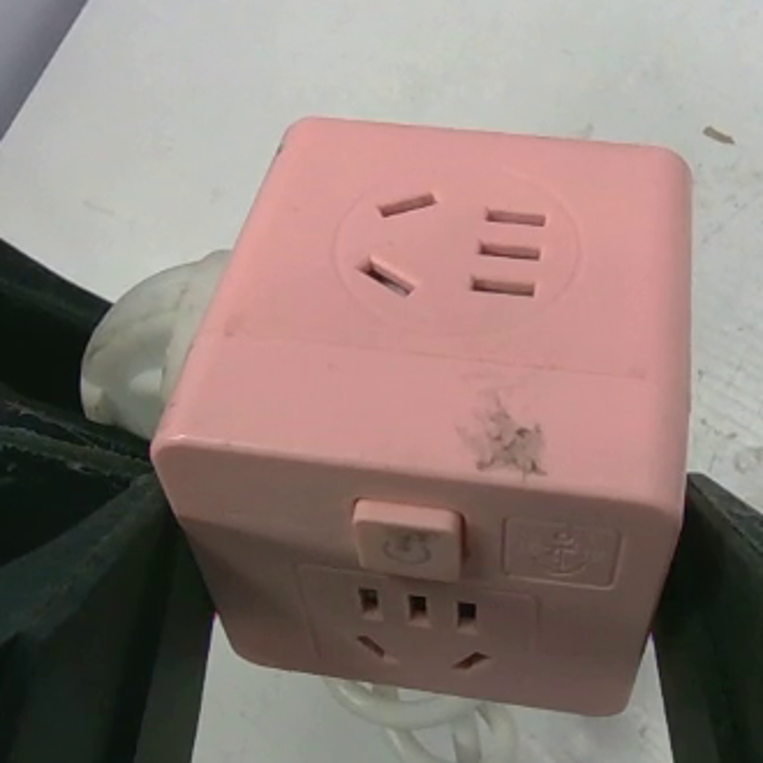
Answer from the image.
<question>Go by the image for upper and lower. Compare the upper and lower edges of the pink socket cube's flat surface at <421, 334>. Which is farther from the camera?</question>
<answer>The upper edge.</answer>
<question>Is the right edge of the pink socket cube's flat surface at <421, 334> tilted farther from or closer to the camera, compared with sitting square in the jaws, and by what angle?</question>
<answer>1 deg closer to the camera.</answer>
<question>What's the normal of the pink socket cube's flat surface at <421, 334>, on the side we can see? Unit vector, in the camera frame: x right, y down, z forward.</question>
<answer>(-0.07, -0.62, -0.78)</answer>
